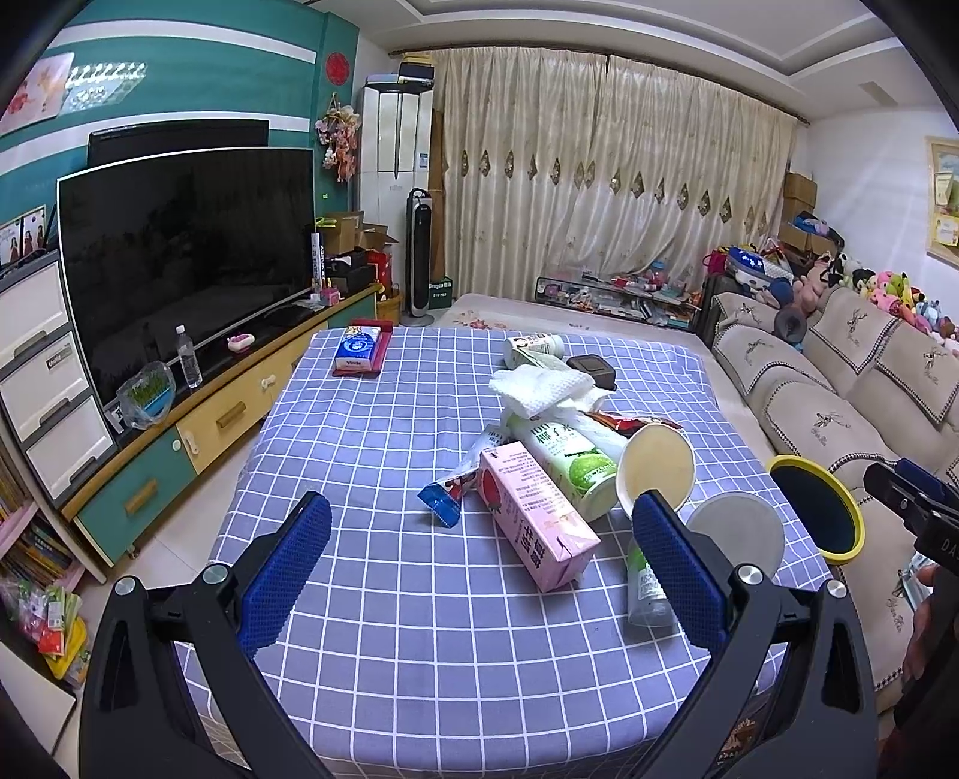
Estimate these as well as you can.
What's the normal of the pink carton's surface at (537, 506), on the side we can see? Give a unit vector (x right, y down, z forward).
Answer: (0.08, -0.84, -0.53)
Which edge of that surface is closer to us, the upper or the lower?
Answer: The lower edge.
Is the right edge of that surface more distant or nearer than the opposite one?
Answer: More distant.
